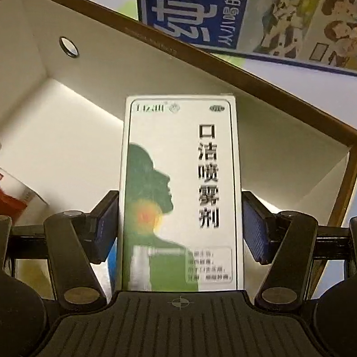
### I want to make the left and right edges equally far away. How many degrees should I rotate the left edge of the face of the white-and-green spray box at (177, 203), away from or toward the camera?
turn it toward the camera by 3°

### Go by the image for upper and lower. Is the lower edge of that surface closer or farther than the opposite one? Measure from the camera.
closer

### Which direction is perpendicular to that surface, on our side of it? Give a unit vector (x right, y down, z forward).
(-0.05, -0.30, -0.95)

